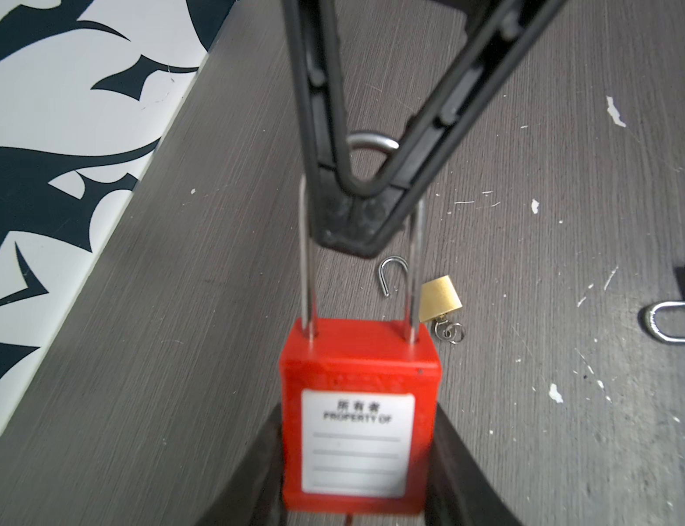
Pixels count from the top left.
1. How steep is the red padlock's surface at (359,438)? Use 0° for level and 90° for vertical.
36°
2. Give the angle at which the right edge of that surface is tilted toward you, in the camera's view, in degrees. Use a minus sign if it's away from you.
3
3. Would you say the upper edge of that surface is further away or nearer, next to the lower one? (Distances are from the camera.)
nearer
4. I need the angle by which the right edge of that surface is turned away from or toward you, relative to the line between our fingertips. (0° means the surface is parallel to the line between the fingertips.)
toward by 4°
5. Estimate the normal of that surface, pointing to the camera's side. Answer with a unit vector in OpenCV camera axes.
(-0.09, 0.21, -0.97)
